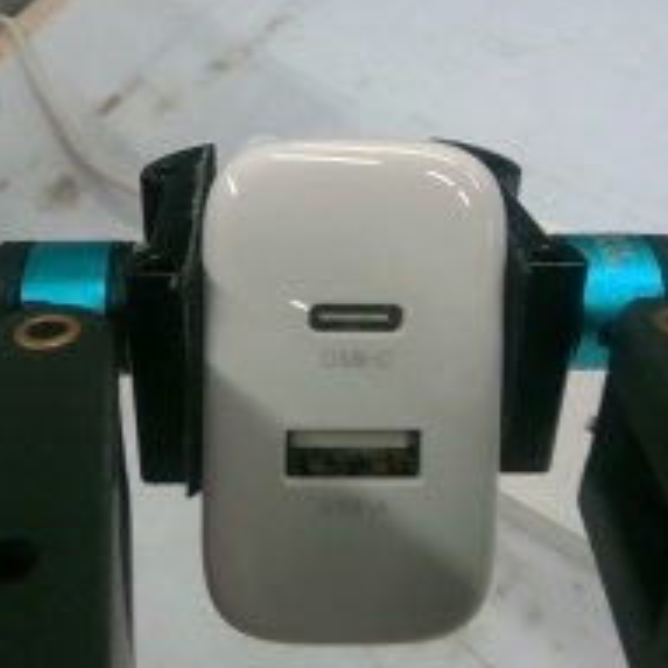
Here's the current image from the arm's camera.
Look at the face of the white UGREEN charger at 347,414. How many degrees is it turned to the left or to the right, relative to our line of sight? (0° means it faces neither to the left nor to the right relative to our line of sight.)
3° to the right

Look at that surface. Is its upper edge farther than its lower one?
no

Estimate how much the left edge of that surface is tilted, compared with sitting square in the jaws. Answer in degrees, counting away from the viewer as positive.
4

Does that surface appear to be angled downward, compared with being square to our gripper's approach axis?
no

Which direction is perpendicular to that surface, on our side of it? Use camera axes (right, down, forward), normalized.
x=0.04, y=0.19, z=-0.98

